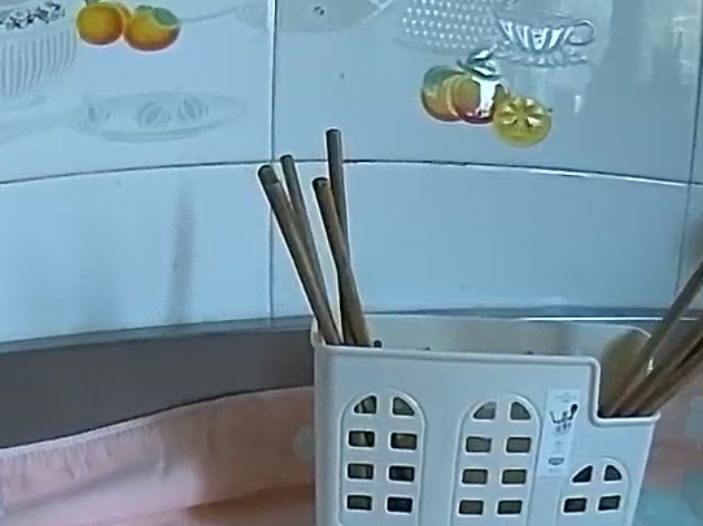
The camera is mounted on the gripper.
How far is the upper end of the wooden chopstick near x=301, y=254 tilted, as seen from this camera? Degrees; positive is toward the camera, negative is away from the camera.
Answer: 27
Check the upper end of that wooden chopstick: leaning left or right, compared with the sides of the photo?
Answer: Left
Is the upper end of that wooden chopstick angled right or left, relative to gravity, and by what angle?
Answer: 19° left
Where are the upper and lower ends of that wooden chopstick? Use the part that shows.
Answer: x=268, y=163 and x=335, y=346
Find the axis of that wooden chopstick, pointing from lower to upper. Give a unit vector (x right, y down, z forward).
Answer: (-0.27, -0.84, -0.48)
